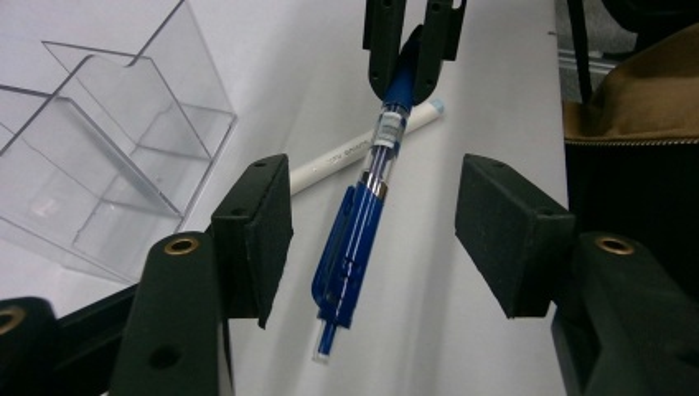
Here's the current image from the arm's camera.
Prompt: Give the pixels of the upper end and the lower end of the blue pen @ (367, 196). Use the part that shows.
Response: (418, 30) and (316, 359)

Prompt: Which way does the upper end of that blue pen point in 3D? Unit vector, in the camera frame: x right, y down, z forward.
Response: [0.28, -0.82, 0.50]

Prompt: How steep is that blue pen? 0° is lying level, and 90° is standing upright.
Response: 2 degrees

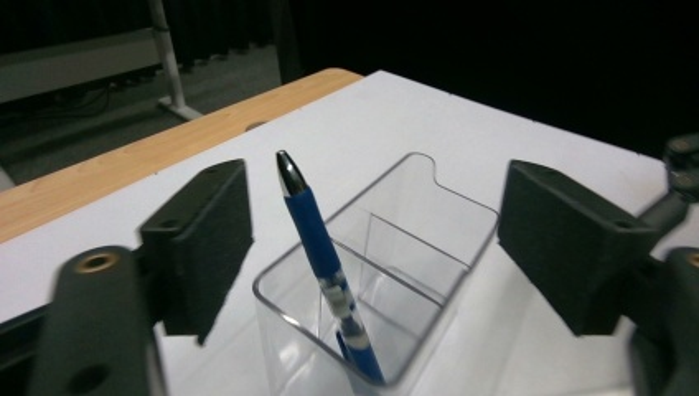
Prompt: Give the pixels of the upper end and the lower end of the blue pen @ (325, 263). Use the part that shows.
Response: (280, 151) and (375, 385)

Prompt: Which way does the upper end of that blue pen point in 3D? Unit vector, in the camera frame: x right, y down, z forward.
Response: [-0.30, -0.87, -0.39]

